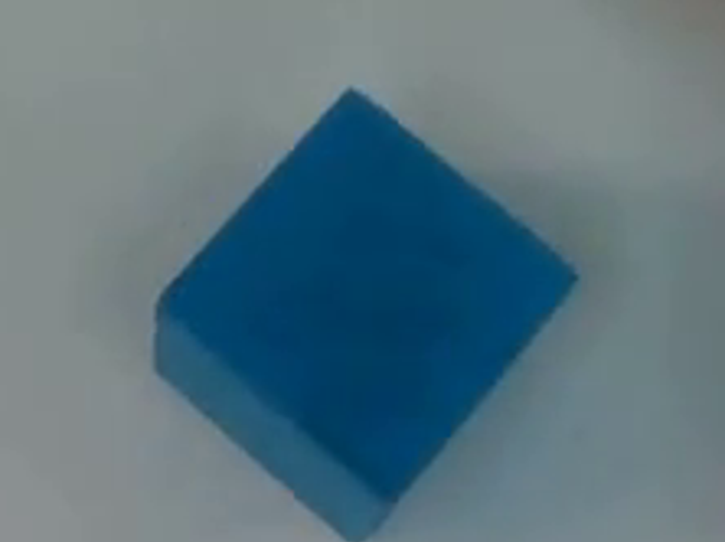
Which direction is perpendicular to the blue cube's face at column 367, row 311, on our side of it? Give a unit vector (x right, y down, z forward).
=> x=0.09, y=-0.27, z=-0.96
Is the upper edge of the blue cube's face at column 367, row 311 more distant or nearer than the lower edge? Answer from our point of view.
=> more distant
